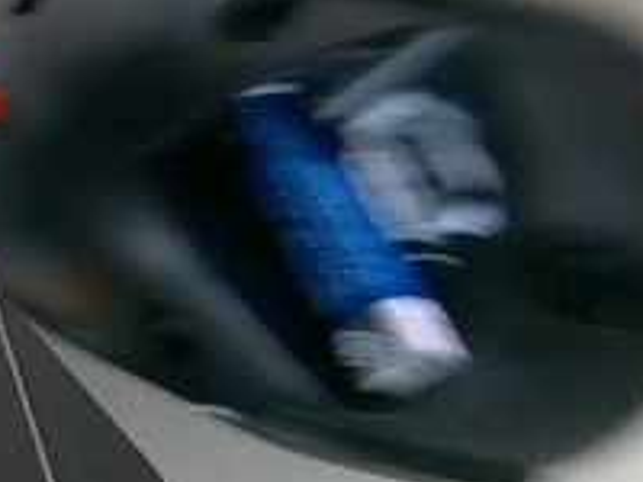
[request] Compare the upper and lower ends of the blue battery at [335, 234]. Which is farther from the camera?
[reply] upper
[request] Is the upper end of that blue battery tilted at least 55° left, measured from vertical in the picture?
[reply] no
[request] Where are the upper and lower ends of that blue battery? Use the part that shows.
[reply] [248, 91] and [427, 387]
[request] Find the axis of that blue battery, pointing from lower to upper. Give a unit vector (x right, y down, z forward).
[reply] (-0.45, -0.86, 0.23)
